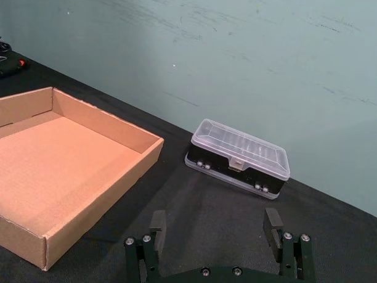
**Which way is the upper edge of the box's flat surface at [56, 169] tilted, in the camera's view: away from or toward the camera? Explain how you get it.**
Normal (right, down, forward): x=0.29, y=-0.83, z=-0.48
Result: away

